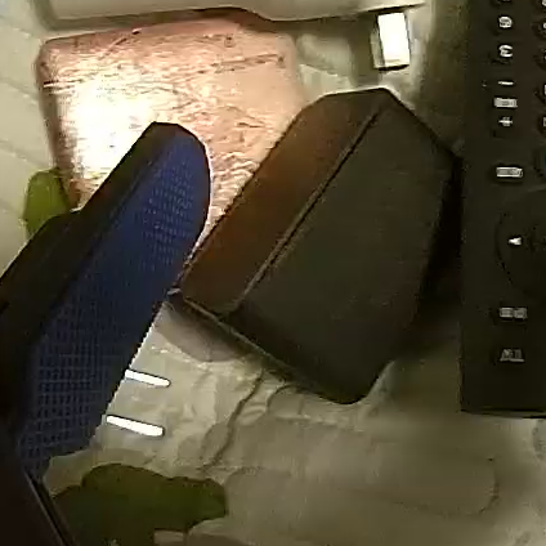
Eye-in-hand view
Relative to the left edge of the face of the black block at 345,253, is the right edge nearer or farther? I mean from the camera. Farther.
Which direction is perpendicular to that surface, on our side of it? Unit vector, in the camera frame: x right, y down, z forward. [0.37, 0.13, -0.92]
